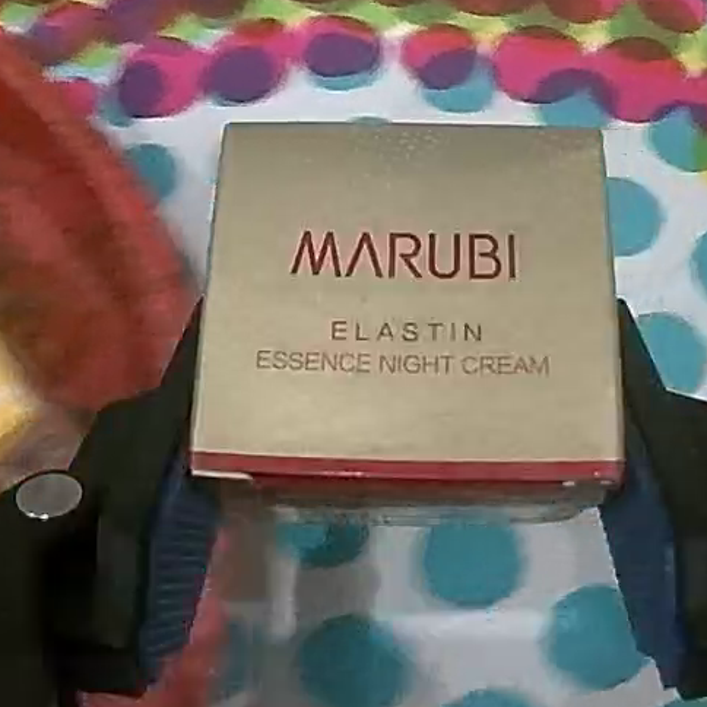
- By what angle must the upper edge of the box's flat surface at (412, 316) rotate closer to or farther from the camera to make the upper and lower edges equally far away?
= Turn it closer to the camera by 21°
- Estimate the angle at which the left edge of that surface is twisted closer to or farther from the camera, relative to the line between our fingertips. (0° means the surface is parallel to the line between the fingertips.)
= 0°
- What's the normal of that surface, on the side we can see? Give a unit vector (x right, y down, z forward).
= [-0.04, -0.32, -0.95]
